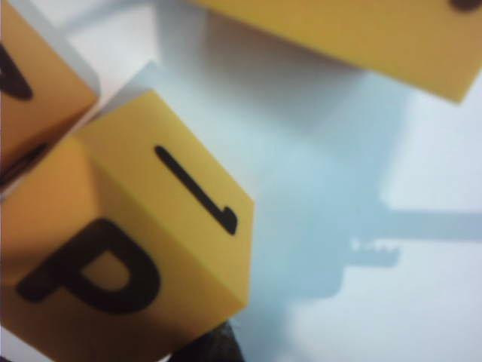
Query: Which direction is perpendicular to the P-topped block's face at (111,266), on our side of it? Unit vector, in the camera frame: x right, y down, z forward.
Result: [-0.04, 0.36, -0.93]
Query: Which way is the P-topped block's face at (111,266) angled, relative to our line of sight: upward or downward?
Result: downward
